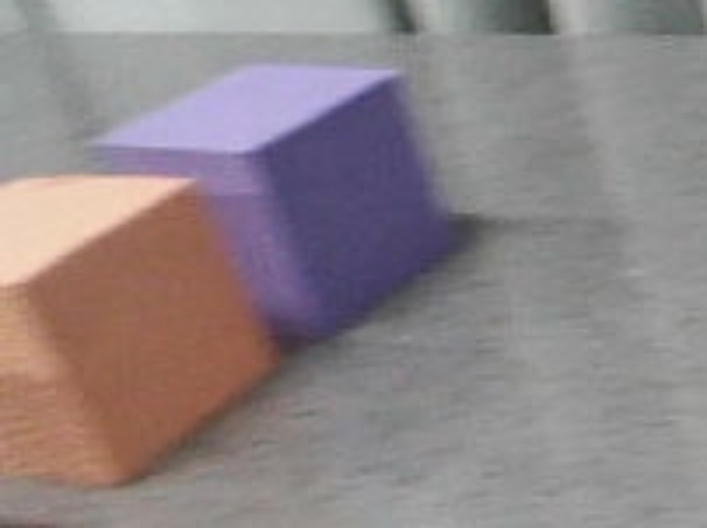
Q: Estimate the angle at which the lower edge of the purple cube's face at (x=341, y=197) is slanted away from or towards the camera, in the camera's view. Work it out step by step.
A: Normal (right, down, forward): (0.70, 0.08, -0.71)
Result: 5 deg away
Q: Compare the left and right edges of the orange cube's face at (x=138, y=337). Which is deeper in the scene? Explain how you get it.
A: Normal (right, down, forward): (0.71, 0.03, -0.70)
Result: Right
